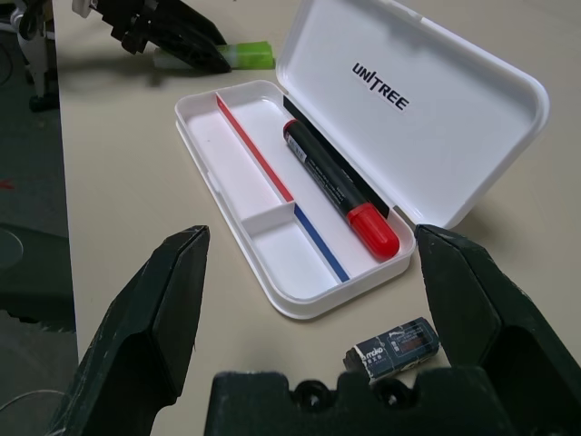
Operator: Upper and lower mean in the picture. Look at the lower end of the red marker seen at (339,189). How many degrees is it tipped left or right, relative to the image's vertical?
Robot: right by 38°
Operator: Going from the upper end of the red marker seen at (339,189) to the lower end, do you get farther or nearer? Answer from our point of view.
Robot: nearer
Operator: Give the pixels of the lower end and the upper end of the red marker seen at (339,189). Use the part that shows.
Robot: (391,258) and (287,122)
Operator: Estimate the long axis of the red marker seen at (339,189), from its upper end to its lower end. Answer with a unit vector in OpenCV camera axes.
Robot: x=0.44, y=0.71, z=-0.55
